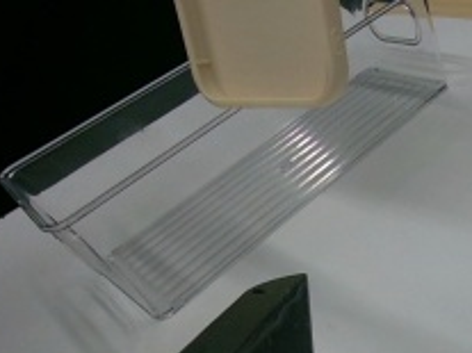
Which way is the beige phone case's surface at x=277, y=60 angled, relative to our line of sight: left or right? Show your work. Normal (right, down, forward): [-0.70, 0.20, -0.69]
Result: Left
